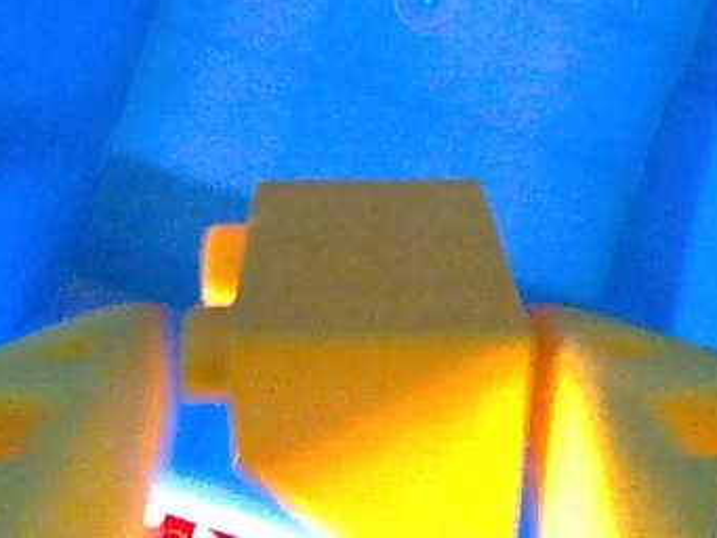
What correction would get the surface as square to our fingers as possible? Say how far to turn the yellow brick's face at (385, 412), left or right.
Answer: turn it 1 degree right
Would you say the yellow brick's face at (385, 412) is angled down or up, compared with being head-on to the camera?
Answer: down
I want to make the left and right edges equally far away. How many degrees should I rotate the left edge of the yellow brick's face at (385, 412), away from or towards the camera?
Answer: turn it 2 degrees away from the camera
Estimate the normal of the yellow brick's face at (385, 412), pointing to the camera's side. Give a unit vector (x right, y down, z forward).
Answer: x=0.00, y=0.51, z=-0.86
